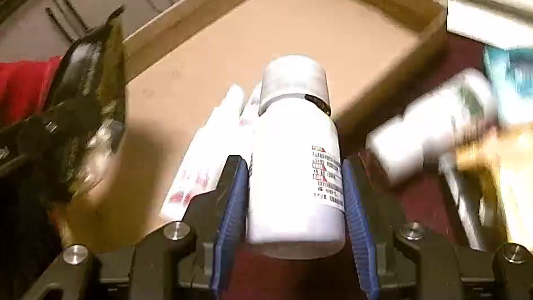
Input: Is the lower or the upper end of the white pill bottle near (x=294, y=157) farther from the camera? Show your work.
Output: Ends: lower (x=295, y=259); upper (x=294, y=55)
Axis, upper to lower (right, down, forward): (-0.05, 0.79, -0.61)
Result: upper
